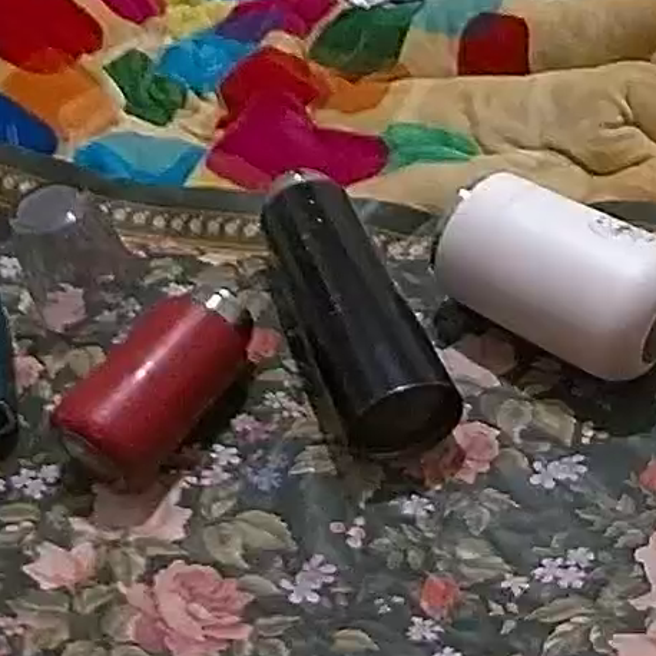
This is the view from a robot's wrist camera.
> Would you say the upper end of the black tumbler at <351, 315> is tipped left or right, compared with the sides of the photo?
Left
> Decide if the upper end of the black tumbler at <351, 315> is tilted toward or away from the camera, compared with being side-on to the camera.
Away from the camera
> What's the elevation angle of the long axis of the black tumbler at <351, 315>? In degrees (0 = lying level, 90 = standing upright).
3 deg
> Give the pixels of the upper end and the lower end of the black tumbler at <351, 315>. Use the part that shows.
<288, 174> and <416, 453>
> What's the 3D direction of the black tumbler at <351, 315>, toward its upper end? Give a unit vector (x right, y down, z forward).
[-0.28, -0.70, 0.65]
